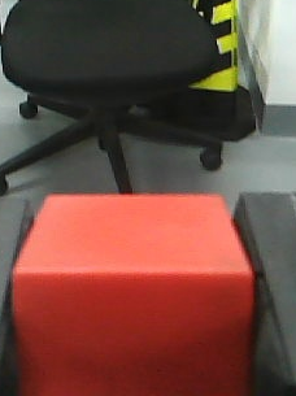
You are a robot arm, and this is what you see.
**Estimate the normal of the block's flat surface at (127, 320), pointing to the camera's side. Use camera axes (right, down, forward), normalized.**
(0.01, 0.49, -0.87)

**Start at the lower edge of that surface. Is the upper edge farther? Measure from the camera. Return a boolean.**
false

